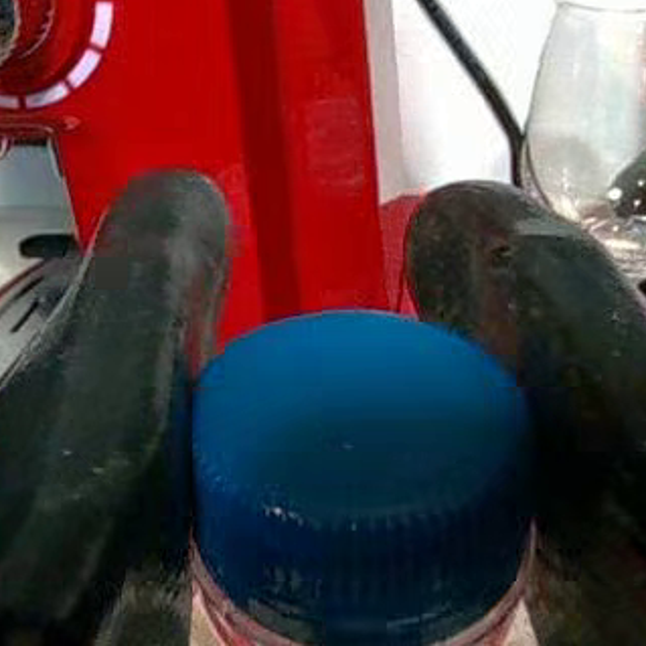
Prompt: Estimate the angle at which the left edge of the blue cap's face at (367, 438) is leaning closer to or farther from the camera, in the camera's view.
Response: 5° closer

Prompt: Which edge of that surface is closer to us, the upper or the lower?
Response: Lower

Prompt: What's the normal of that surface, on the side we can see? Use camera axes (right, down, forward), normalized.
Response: (0.02, -0.75, -0.67)

